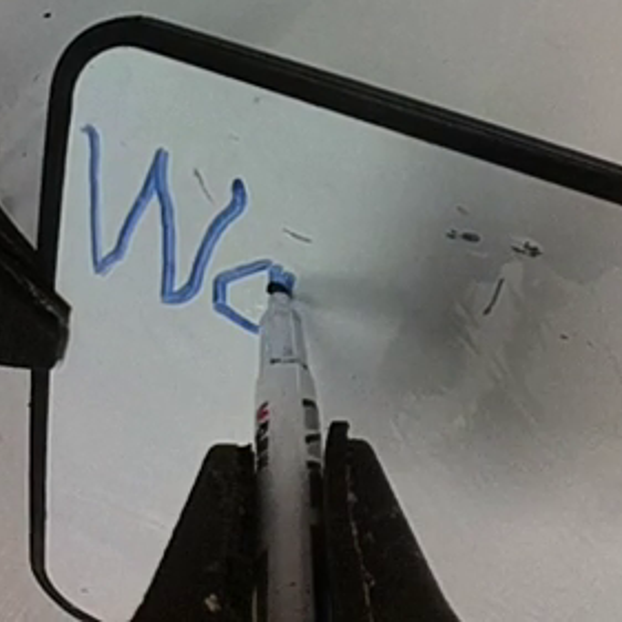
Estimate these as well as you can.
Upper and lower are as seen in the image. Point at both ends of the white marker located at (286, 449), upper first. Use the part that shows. (281, 277) and (292, 621)
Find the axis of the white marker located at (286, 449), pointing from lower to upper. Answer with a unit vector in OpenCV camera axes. [-0.05, -0.36, 0.93]
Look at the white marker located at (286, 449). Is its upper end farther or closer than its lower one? Farther
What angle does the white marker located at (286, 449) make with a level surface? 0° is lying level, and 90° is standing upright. 45 degrees
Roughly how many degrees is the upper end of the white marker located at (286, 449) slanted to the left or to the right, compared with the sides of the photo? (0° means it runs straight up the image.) 2 degrees to the left
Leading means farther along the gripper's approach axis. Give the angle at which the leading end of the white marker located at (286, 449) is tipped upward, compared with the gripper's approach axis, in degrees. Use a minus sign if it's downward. -22
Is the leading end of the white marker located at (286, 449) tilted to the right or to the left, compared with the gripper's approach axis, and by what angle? 1 degree to the left
